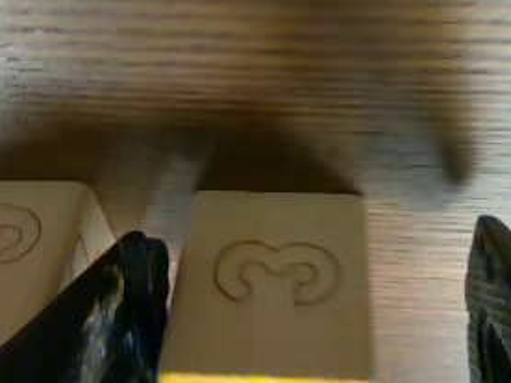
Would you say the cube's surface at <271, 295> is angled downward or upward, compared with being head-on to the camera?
up
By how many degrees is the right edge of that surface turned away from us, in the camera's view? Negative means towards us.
2
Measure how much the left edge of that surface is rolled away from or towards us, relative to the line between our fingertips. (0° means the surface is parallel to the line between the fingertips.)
towards by 3°
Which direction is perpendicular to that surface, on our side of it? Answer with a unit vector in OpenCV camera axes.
x=0.02, y=-0.55, z=-0.84
